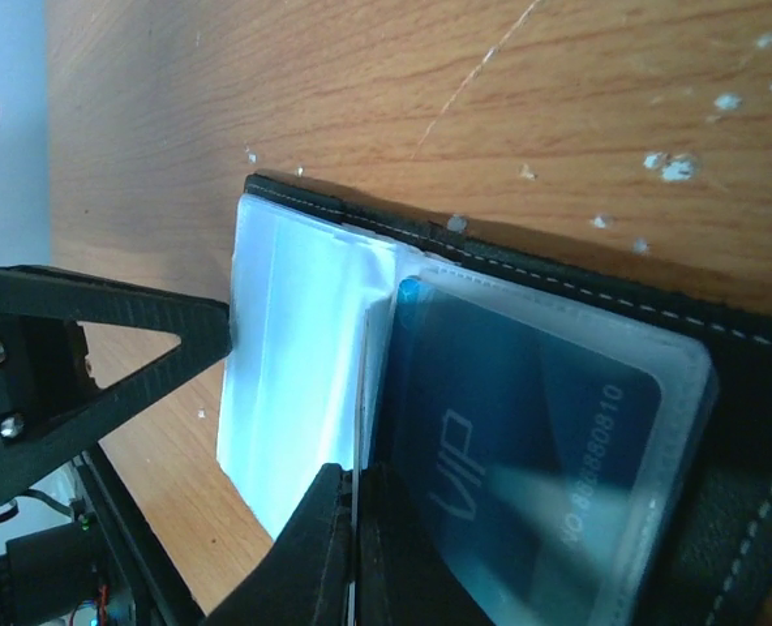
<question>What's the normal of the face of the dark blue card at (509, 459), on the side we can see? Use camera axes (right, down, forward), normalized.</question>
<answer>(-0.75, 0.03, -0.66)</answer>
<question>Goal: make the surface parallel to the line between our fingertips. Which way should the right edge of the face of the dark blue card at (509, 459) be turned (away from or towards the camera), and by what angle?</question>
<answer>turn it 51° away from the camera</answer>
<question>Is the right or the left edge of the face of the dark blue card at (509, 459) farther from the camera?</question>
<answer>left</answer>
